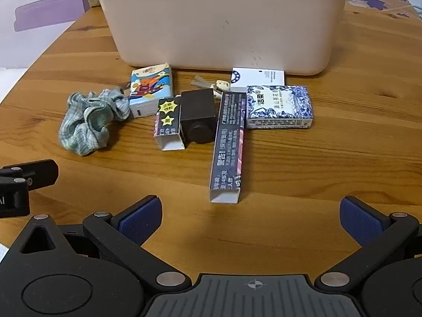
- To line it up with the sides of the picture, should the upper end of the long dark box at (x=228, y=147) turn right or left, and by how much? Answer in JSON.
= {"turn": "left", "degrees": 5}
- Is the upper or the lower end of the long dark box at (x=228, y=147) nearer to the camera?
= the lower end
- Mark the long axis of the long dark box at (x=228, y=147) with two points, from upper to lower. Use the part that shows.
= (x=233, y=91) and (x=224, y=203)
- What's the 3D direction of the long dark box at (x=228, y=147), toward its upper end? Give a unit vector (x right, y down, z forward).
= x=0.10, y=-0.82, z=0.56
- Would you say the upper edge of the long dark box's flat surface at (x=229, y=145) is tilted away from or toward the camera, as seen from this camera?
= away
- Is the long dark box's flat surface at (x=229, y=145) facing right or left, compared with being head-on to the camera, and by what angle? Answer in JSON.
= {"direction": "left", "degrees": 6}
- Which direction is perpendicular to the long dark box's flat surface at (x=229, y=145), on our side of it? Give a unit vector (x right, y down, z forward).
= x=-0.13, y=-0.57, z=-0.81
